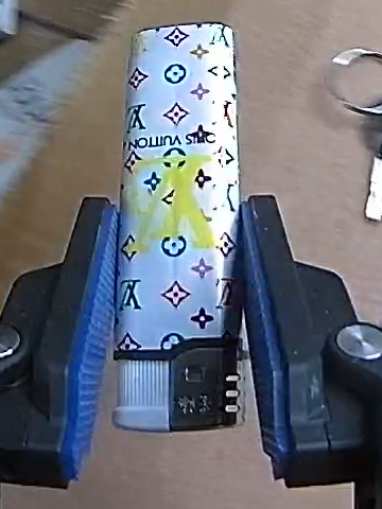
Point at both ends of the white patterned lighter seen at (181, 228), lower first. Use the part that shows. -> (176, 432) and (185, 22)
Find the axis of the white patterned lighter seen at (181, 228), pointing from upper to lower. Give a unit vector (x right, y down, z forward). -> [-0.01, 0.97, -0.23]
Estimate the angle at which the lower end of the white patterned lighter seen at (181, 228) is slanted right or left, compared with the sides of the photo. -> 1 degree left
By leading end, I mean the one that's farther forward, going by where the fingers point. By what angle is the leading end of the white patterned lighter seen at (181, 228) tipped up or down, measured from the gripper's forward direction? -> 44 degrees up
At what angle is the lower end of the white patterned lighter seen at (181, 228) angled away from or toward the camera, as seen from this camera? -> 17 degrees toward the camera
